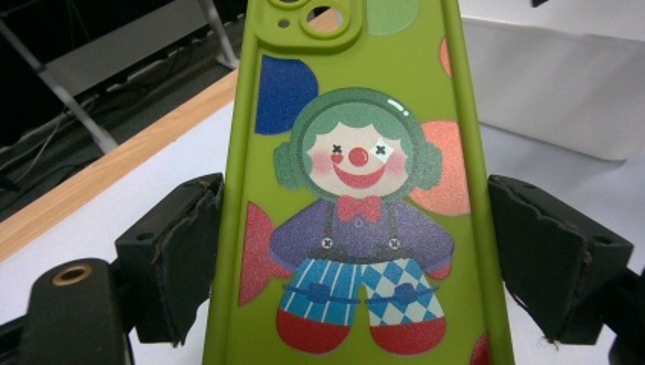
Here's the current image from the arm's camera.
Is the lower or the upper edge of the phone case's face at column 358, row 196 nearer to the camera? Lower
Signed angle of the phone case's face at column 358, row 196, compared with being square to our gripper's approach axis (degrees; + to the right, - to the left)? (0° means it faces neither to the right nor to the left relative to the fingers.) 1
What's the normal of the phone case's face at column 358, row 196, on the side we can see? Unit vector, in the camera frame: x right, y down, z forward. (0.01, -0.32, -0.95)
